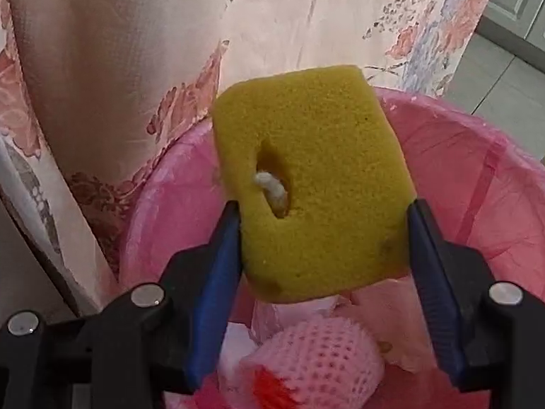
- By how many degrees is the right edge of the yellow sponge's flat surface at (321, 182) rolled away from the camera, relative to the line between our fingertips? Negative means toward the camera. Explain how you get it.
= Normal (right, down, forward): [0.03, -0.20, -0.98]
Line between the fingertips: [0.99, 0.02, -0.11]
Result: 7
